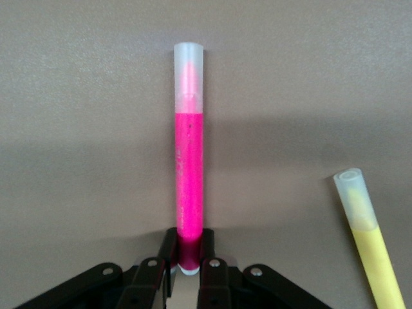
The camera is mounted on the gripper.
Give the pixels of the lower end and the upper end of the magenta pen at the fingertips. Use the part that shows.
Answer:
(191, 274) and (187, 42)
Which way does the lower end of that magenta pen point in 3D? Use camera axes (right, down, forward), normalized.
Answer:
[0.01, 0.99, 0.15]
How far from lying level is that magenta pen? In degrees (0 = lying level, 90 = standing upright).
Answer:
2°
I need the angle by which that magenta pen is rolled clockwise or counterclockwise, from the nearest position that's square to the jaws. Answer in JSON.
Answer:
{"direction": "none", "degrees": 0}
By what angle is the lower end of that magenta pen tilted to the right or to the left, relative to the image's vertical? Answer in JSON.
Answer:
{"direction": "right", "degrees": 1}
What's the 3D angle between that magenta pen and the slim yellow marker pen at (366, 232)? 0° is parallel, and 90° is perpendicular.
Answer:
22°
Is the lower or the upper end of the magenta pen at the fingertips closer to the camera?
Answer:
upper
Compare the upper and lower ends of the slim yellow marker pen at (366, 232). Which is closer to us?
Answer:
upper
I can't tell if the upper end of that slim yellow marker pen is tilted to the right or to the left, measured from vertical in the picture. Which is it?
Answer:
left
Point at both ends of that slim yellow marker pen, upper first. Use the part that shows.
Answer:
(344, 170) and (393, 308)
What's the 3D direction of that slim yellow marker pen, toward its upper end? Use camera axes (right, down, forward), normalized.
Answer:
[-0.38, -0.92, -0.11]
